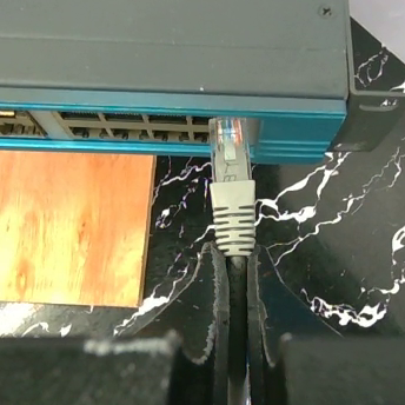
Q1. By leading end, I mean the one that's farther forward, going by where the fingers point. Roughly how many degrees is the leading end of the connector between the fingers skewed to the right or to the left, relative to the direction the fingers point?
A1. To the left by 5°.

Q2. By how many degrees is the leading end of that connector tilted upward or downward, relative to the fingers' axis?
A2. Upward by 24°.

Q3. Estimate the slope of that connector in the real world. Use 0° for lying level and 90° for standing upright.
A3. 0°.

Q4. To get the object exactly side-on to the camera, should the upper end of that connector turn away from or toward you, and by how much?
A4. Turn it toward me by 18°.

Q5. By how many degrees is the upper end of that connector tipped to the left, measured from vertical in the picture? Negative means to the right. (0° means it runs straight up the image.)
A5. 4

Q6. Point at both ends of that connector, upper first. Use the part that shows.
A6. (x=227, y=117) and (x=238, y=256)

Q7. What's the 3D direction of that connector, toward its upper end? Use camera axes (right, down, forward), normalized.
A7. x=-0.05, y=-0.96, z=0.28

